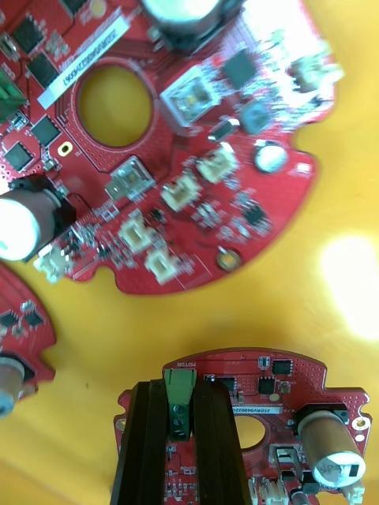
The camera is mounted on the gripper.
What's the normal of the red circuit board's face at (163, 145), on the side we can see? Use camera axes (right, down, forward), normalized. x=-0.06, y=0.41, z=-0.91
